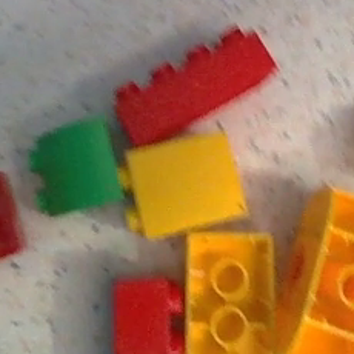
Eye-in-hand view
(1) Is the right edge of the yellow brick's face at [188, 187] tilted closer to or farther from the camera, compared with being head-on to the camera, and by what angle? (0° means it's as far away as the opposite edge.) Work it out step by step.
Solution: Normal (right, down, forward): x=0.06, y=-0.05, z=-1.00
Result: Farther from the camera by 5 degrees.
